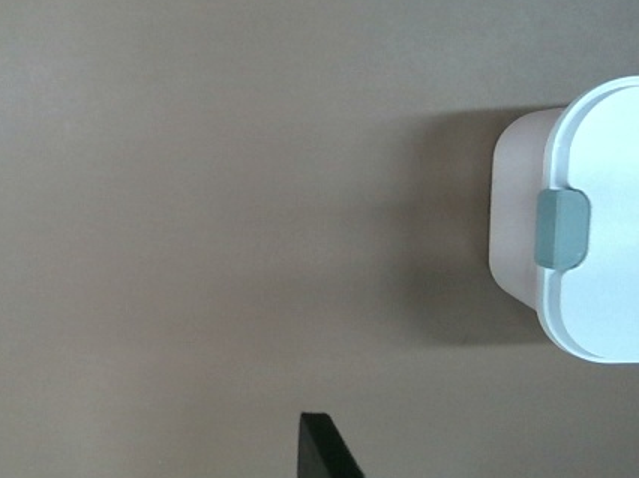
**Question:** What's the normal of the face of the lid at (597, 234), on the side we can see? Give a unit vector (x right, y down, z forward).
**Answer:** x=0.25, y=0.18, z=-0.95

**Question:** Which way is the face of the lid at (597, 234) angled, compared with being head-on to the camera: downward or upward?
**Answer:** Down.

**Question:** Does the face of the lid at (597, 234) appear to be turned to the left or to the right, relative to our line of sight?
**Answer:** Right.

